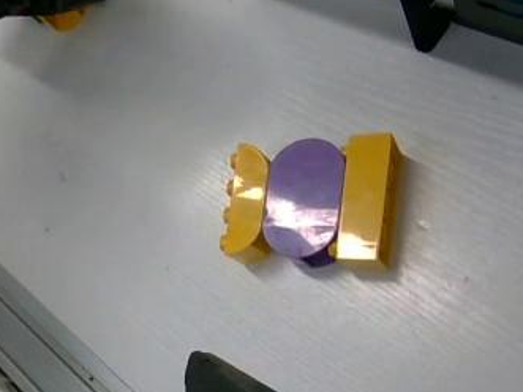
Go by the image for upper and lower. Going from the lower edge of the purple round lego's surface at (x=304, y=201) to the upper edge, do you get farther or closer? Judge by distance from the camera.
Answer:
Farther.
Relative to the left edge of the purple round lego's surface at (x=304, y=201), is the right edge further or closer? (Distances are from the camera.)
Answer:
Closer.
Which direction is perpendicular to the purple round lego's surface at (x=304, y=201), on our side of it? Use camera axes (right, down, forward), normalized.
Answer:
x=-0.32, y=-0.28, z=-0.91
